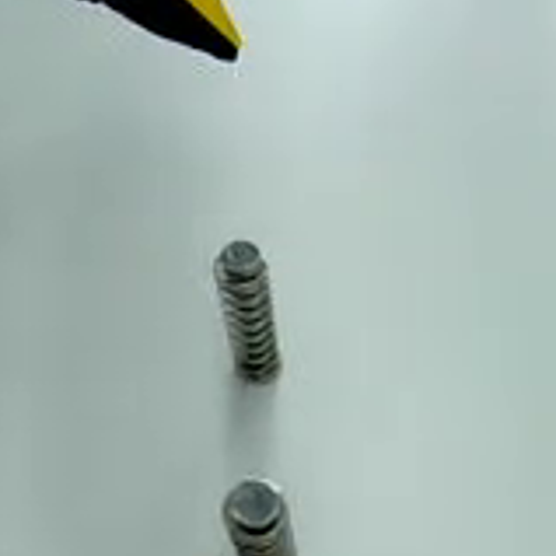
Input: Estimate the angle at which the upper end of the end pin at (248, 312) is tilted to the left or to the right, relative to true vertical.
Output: 1 degree to the left
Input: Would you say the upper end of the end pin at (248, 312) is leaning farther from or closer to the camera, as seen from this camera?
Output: closer to the camera
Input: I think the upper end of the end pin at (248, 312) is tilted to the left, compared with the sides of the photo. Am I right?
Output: yes
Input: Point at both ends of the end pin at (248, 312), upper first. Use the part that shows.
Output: (235, 240) and (261, 384)
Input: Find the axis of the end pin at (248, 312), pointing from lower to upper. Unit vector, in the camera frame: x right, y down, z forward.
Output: x=-0.07, y=-0.64, z=-0.77
